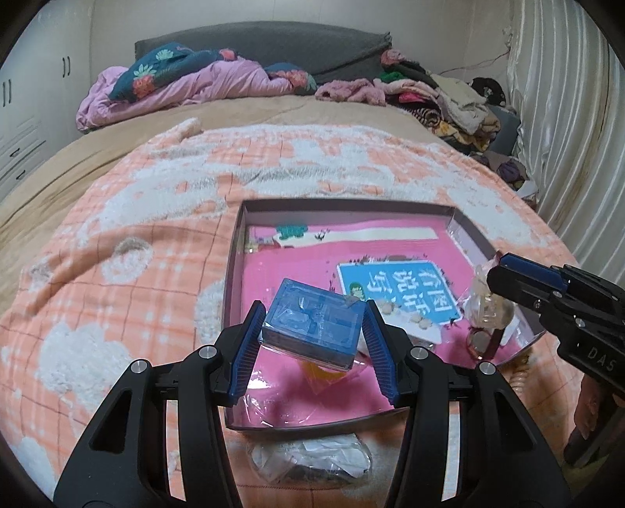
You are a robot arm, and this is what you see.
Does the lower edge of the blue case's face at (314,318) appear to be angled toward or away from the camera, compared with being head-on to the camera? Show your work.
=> Normal (right, down, forward): [0.12, -0.67, -0.73]
Result: Toward the camera
